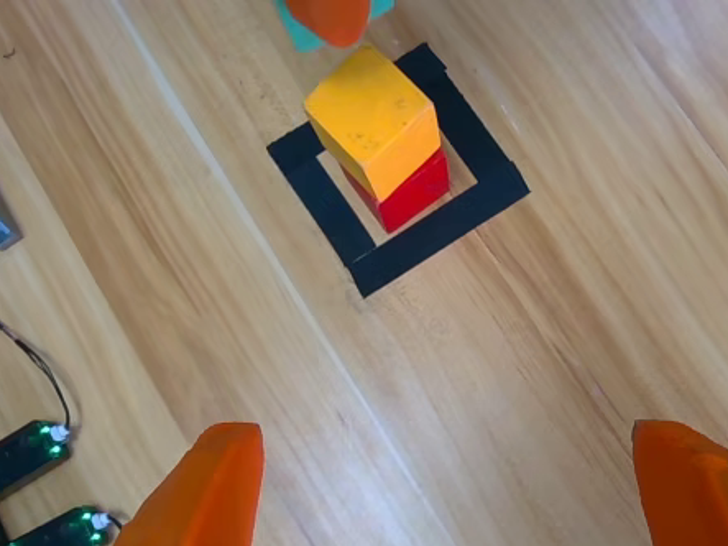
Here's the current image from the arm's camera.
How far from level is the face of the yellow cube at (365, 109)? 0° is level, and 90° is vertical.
1 degree.
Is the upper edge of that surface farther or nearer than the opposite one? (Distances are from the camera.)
Farther.
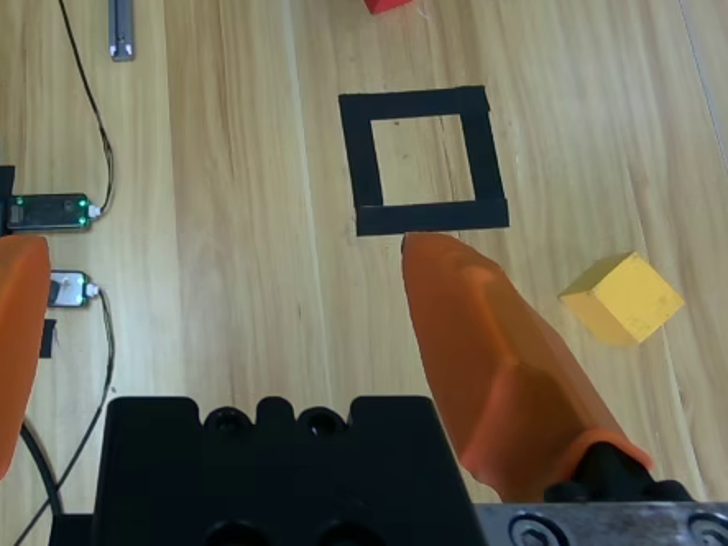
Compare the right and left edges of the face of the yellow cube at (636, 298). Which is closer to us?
The left edge.
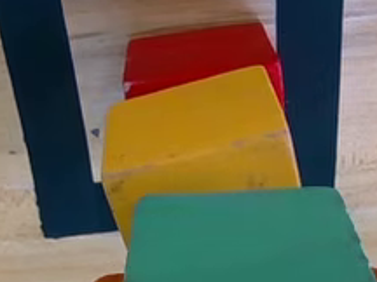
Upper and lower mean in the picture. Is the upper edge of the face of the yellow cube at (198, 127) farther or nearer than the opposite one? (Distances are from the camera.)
Farther.
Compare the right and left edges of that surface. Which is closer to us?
The right edge.
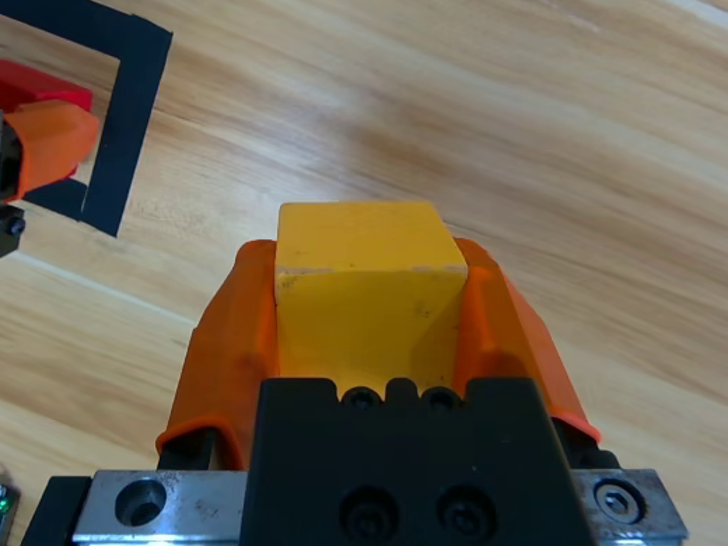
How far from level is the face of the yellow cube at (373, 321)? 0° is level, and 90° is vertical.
12 degrees.
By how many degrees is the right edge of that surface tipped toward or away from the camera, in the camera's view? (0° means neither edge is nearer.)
6 degrees away from the camera.
